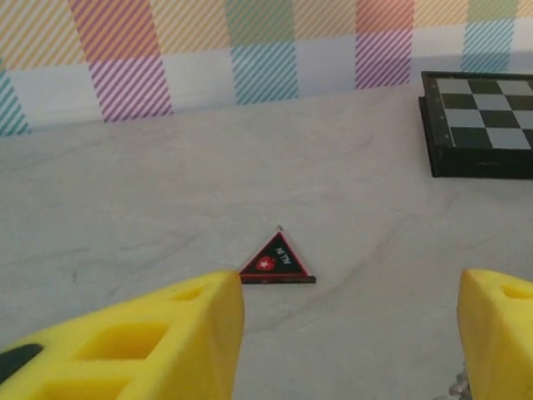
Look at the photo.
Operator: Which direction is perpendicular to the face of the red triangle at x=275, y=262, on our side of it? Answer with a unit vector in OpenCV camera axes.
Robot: (-0.09, -0.74, -0.67)
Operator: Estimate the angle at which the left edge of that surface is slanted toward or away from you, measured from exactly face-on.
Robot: Away by 6°
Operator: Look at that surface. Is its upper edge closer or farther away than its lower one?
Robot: Farther away
